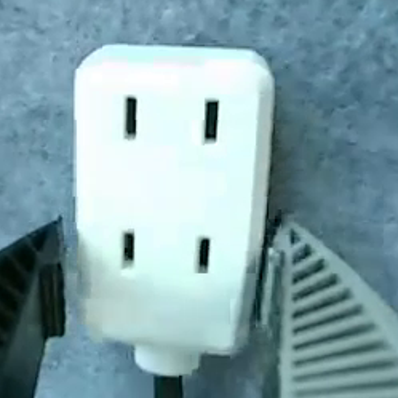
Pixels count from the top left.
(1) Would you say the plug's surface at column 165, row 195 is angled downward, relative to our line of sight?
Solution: yes
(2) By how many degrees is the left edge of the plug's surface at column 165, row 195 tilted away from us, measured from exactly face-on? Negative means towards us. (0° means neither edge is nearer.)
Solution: 7
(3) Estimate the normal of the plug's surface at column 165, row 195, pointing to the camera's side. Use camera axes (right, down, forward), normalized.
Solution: [-0.07, 0.33, -0.94]
